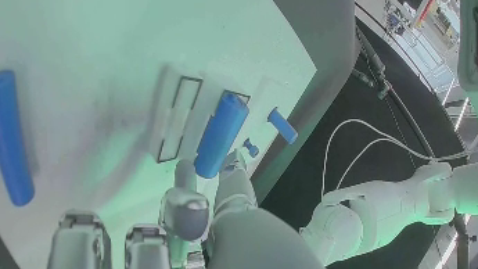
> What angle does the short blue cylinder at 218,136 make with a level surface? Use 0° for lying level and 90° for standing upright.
0 degrees.
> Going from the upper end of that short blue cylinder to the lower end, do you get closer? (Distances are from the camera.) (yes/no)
No.
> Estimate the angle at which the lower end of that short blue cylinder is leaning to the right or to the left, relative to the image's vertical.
27 degrees left.
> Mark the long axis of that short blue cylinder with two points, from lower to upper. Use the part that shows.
199,175 and 238,97
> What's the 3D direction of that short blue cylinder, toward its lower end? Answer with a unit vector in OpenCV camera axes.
[-0.55, 0.79, 0.27]
